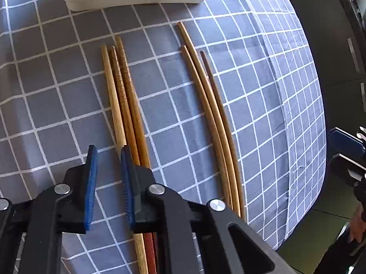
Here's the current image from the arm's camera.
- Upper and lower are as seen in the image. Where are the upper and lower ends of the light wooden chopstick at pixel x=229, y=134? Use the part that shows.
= x=200, y=51 and x=243, y=220
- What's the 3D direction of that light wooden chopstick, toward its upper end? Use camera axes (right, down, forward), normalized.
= [-0.31, -0.93, -0.20]
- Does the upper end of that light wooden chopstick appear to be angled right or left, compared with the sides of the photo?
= left
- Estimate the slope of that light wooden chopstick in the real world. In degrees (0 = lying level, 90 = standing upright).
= 1°
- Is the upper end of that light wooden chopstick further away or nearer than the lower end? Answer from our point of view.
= nearer
